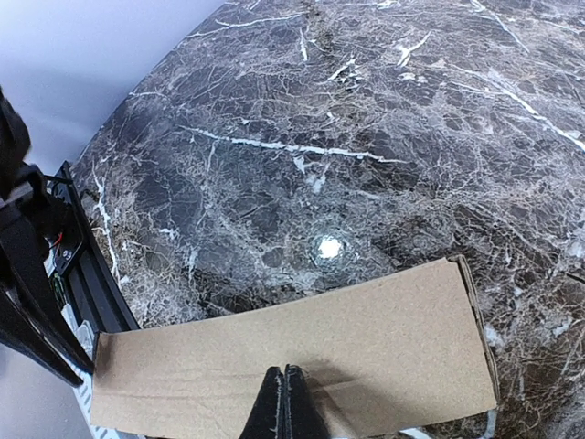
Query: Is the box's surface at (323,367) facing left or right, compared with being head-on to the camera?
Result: Left.
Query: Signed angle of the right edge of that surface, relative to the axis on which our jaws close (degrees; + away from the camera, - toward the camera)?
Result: -24
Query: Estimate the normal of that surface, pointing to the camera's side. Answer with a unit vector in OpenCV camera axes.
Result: (-0.39, -0.52, -0.76)
